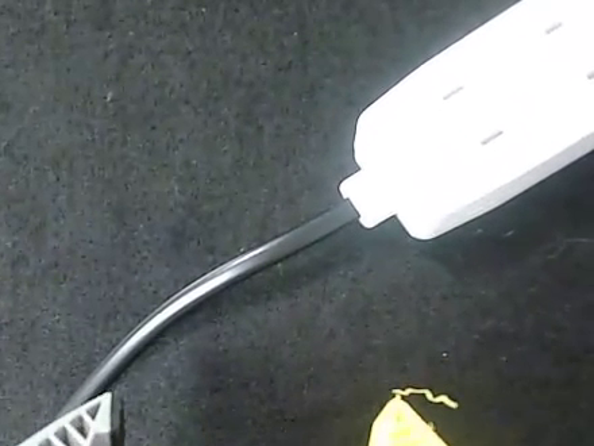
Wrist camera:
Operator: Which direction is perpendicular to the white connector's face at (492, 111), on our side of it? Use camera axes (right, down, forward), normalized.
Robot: x=-0.16, y=-0.25, z=-0.96
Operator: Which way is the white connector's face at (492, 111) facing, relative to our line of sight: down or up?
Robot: Up.
